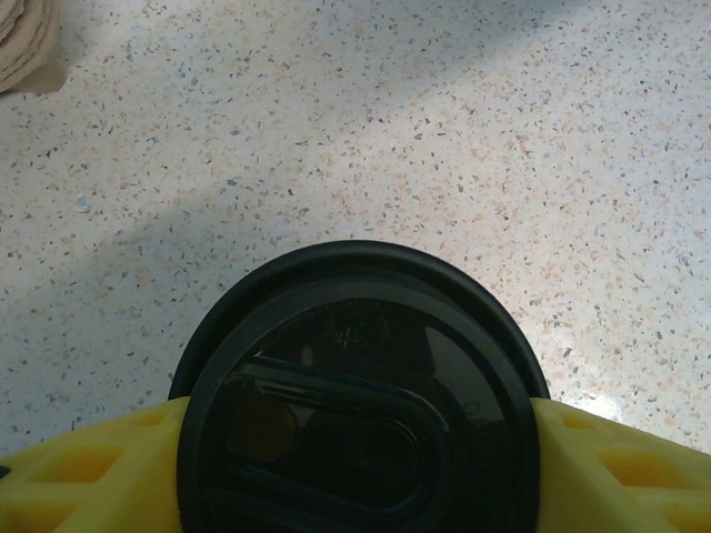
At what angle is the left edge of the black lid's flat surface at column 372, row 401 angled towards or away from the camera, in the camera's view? 5 degrees towards
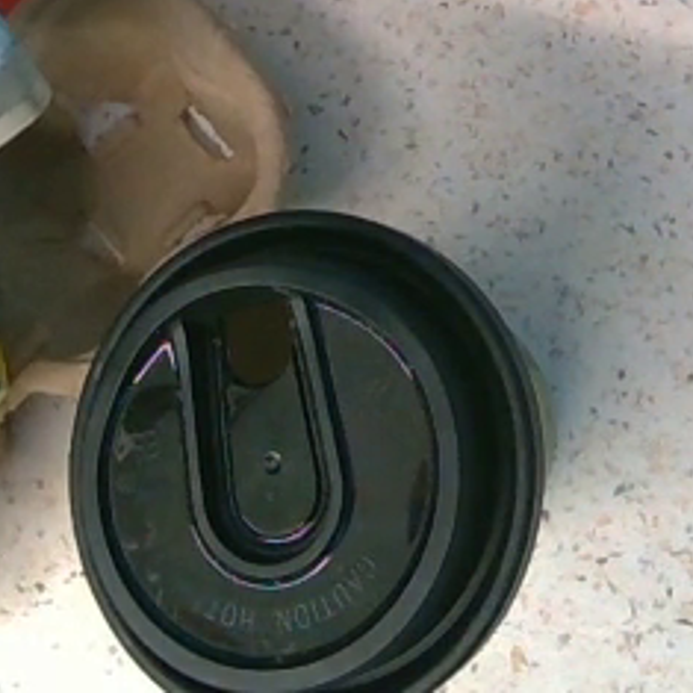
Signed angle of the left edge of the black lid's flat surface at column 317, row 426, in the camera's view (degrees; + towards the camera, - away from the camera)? -24
